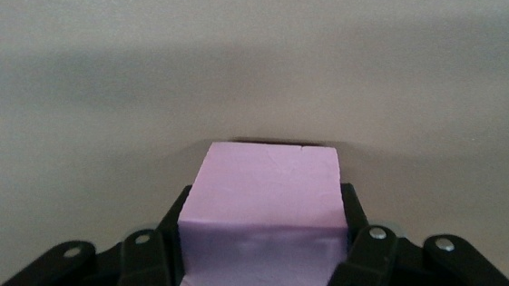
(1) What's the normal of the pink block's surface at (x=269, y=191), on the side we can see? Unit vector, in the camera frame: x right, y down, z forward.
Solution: [-0.01, -0.89, -0.47]
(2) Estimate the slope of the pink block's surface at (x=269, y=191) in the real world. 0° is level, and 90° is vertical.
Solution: 85°
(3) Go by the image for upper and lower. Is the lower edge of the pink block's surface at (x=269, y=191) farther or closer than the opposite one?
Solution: closer
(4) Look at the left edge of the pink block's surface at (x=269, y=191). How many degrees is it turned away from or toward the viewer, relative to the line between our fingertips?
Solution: 2° toward the viewer
